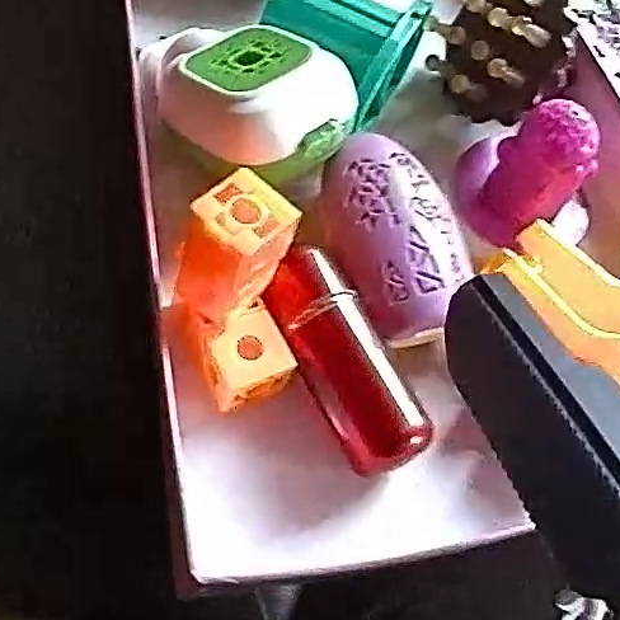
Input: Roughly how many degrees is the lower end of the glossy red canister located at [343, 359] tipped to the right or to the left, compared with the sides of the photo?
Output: To the right by 29 degrees.
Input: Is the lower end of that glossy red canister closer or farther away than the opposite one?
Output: Closer.
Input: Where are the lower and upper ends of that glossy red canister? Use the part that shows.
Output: [400, 464] and [285, 252]
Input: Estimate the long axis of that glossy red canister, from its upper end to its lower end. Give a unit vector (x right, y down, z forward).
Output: (0.46, 0.84, -0.27)
